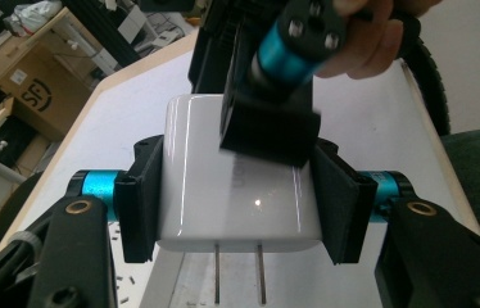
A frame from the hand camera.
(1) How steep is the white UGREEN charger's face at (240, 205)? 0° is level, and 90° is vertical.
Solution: 38°.
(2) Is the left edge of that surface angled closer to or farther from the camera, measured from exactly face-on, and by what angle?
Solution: 6° closer to the camera.
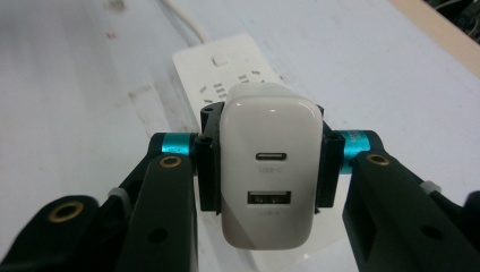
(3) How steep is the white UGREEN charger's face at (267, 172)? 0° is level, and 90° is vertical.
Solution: 40°.
